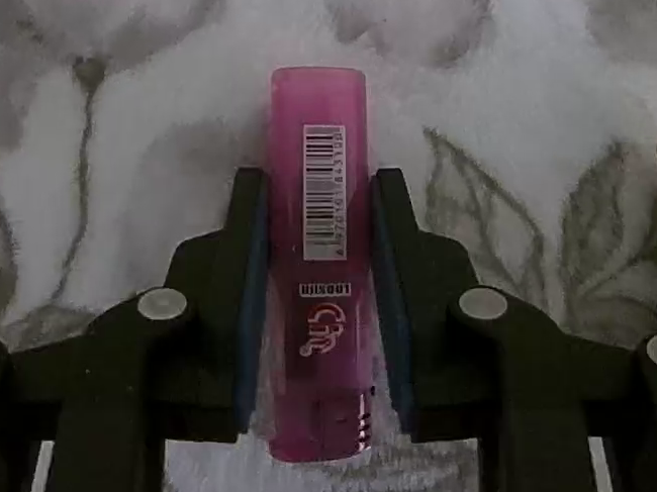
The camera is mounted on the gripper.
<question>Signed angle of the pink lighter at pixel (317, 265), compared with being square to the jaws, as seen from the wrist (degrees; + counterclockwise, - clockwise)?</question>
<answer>1</answer>
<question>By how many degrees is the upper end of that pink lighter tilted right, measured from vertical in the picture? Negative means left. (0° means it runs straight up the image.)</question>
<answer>-1</answer>
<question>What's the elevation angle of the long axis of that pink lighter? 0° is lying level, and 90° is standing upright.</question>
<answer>4 degrees</answer>
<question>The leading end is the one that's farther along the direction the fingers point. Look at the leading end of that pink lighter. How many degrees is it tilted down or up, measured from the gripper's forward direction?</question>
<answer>up by 60 degrees</answer>
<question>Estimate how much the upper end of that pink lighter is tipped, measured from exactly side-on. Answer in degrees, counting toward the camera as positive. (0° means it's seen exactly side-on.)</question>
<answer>8</answer>
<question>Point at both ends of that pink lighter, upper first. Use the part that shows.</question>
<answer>(313, 67) and (320, 461)</answer>
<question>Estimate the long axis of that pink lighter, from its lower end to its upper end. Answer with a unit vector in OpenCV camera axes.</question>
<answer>(-0.02, -0.99, -0.10)</answer>
